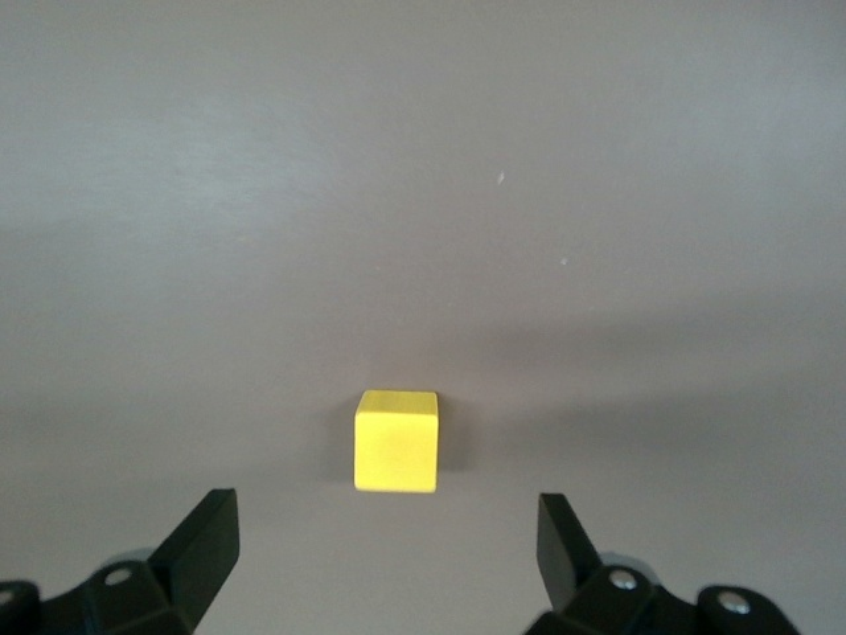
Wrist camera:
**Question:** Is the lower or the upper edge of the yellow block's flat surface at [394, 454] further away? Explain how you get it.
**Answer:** Normal (right, down, forward): [0.01, 0.12, -0.99]
Result: lower

